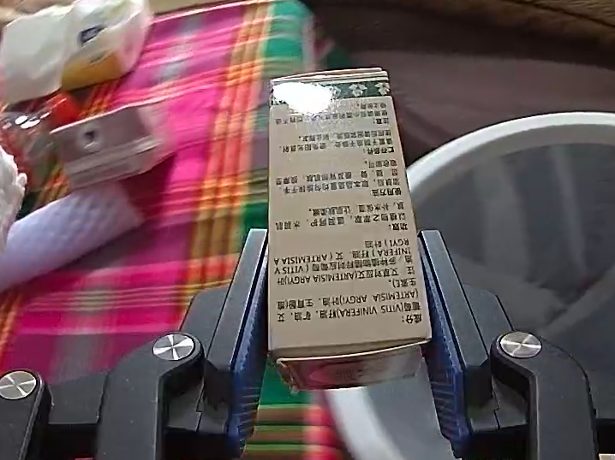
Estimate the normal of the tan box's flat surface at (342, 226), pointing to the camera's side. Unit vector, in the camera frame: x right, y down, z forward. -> x=-0.10, y=-0.48, z=-0.87
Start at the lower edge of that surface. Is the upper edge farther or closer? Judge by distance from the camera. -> farther
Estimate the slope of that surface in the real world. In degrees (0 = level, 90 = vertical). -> 14 degrees
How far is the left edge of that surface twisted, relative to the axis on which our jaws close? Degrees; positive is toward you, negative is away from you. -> -3
